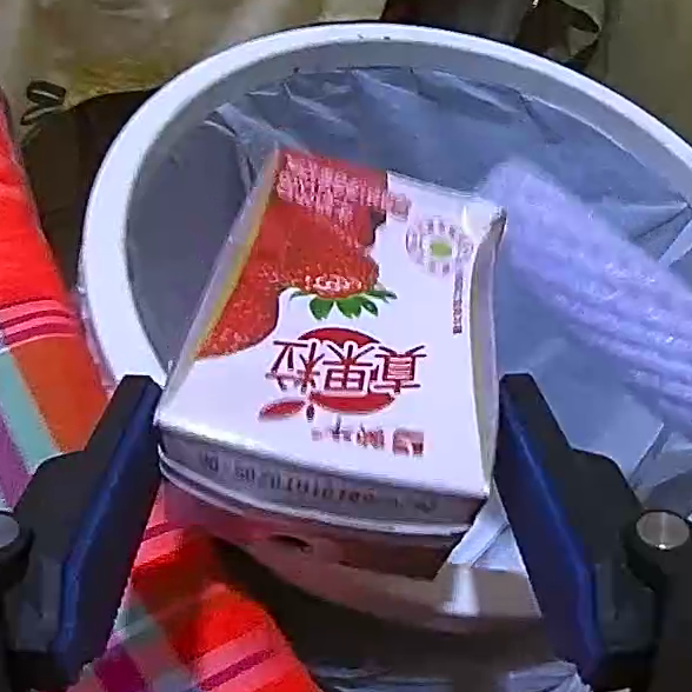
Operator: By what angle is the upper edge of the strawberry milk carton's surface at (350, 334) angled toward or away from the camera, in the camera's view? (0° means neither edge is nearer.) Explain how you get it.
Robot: Normal (right, down, forward): x=0.14, y=-0.62, z=-0.78
Result: away by 39°
